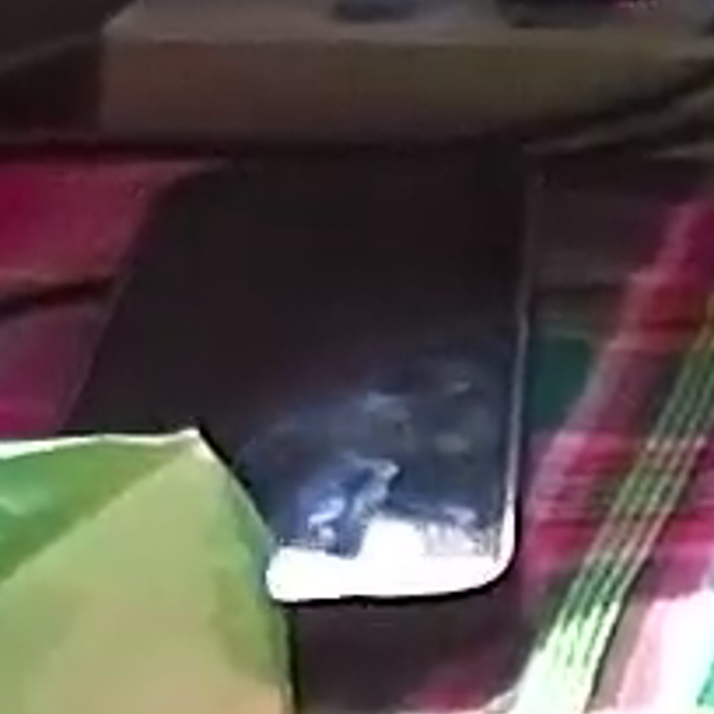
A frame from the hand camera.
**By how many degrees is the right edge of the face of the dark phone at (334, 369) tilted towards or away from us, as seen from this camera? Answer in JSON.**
{"direction": "towards", "degrees": 6}

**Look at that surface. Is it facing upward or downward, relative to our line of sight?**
Up.

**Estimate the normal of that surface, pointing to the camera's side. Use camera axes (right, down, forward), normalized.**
x=-0.04, y=-0.90, z=-0.43

